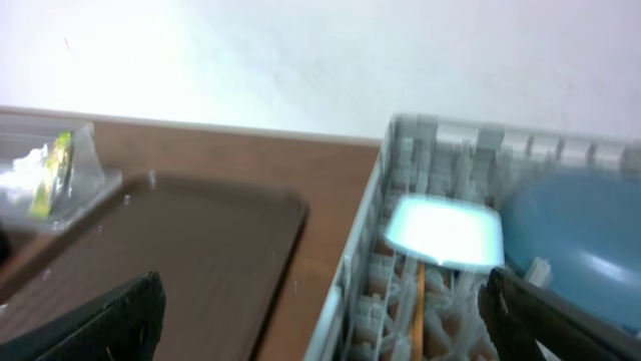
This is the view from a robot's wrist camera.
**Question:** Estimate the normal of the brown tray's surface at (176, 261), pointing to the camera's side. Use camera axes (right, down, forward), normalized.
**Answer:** (0.00, -0.82, -0.57)

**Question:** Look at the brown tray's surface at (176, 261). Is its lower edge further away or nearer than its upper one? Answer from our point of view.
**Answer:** Nearer

